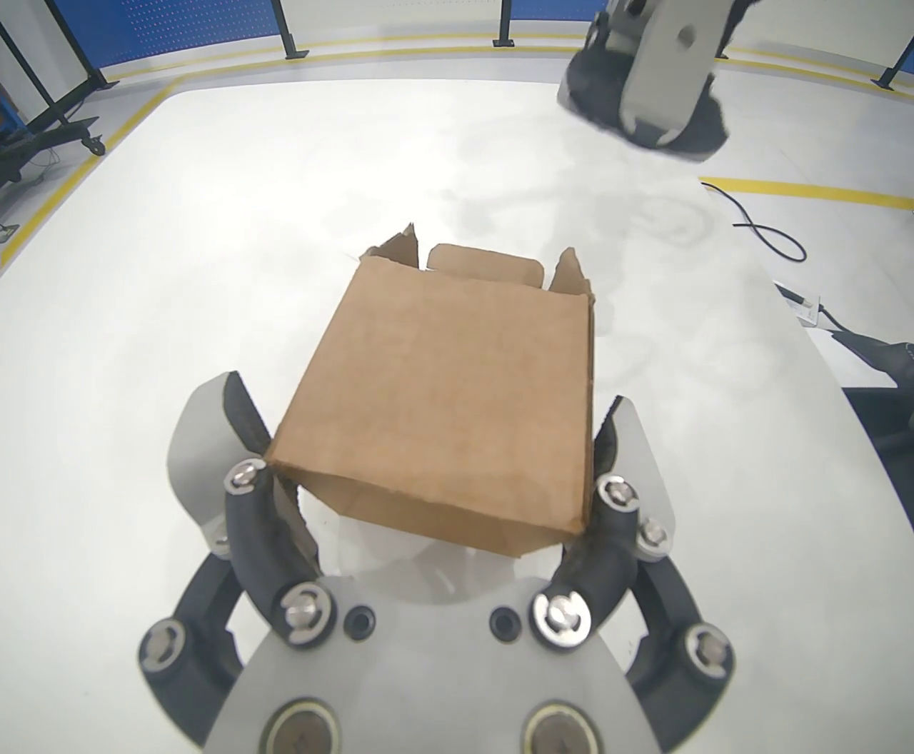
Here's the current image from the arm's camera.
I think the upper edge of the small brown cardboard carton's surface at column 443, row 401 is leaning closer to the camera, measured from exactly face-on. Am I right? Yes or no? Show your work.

Normal (right, down, forward): [0.07, -0.54, -0.84]
Result: No.

